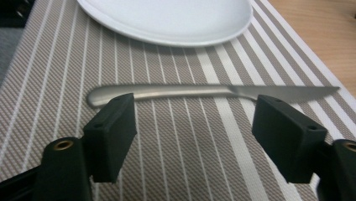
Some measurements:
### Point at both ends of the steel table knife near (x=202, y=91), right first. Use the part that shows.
(x=338, y=93) and (x=86, y=89)

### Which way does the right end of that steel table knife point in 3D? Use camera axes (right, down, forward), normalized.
(0.98, 0.00, 0.20)

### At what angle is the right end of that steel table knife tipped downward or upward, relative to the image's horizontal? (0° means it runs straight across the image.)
1° down.

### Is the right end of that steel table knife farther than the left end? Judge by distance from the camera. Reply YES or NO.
YES

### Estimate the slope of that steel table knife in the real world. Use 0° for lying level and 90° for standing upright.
0°.

